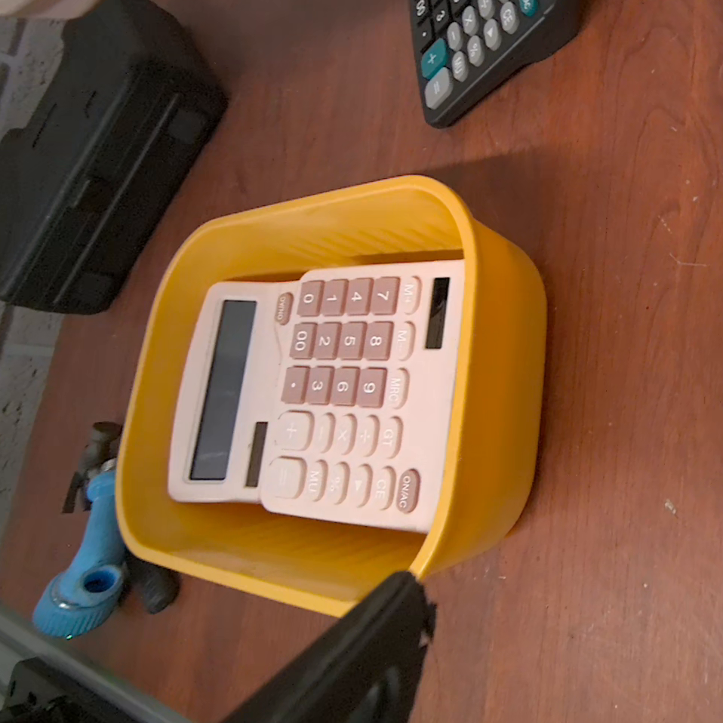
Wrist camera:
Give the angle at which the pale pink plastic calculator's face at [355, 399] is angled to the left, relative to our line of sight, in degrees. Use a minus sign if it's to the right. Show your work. Normal (right, down, forward): (-0.76, -0.14, -0.64)
Result: 50
